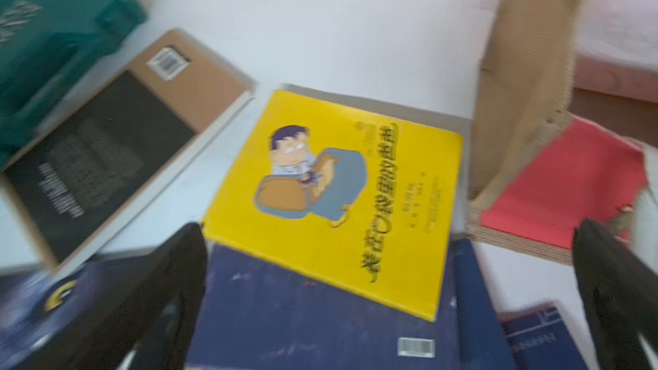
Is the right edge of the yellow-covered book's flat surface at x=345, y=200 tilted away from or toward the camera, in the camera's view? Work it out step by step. Normal (right, down, forward): (-0.17, -0.36, -0.92)
Result: Toward the camera
